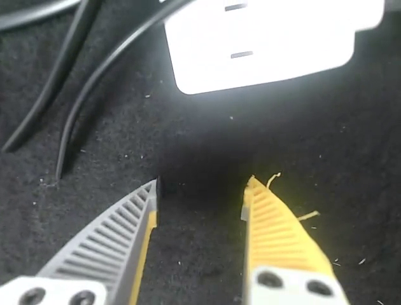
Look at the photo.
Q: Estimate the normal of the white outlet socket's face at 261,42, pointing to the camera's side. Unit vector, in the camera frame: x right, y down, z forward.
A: [-0.02, 0.43, -0.90]
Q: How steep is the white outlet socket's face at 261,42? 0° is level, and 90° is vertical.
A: 4 degrees
